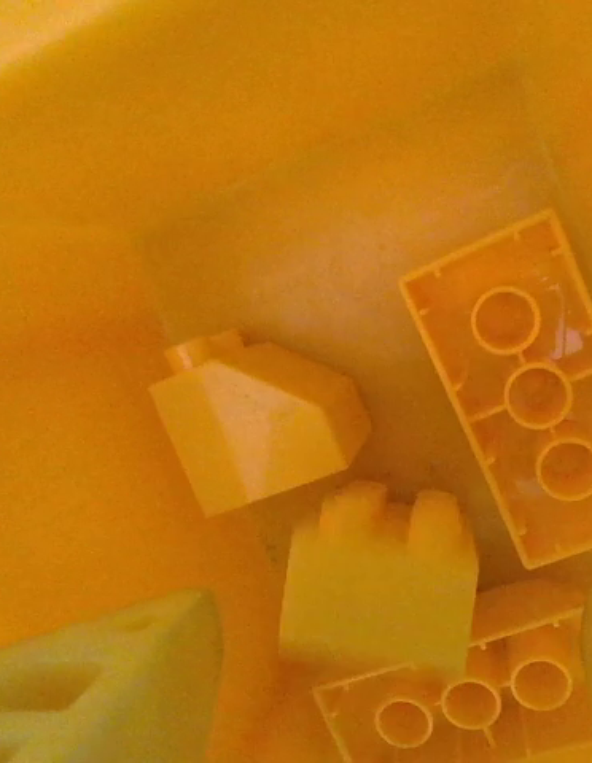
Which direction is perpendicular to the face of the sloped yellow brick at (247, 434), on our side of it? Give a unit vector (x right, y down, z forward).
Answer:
(-0.27, 0.22, -0.94)
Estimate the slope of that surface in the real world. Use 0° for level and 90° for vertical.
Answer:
3°
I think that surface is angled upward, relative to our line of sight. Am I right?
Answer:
no
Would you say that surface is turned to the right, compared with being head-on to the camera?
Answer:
no
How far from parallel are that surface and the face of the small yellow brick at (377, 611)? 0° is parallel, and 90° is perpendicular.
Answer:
9°
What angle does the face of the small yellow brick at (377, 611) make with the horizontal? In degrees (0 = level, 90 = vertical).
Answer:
6°
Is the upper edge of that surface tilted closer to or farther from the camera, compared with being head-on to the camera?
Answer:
closer to the camera
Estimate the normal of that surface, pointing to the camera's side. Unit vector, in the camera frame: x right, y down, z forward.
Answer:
(-0.19, 0.09, -0.98)
